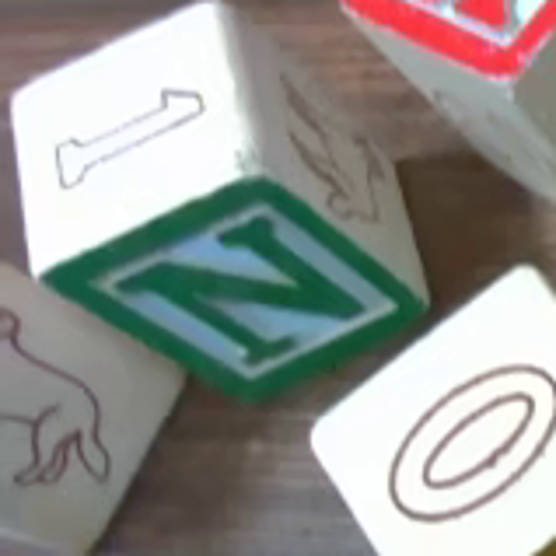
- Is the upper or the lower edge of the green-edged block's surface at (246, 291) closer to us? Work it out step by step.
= Normal (right, down, forward): [0.08, 0.70, -0.71]
Result: Upper.
